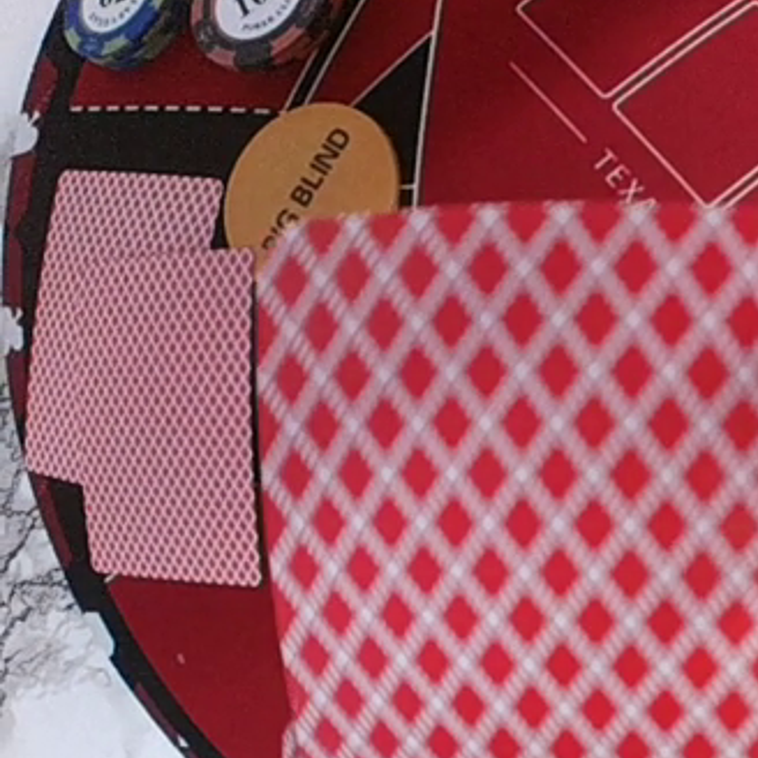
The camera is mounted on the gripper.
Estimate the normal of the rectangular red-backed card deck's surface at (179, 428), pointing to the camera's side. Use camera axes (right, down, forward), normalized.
[-0.37, 0.06, -0.93]
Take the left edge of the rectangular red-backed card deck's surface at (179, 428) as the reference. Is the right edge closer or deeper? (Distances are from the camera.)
Closer
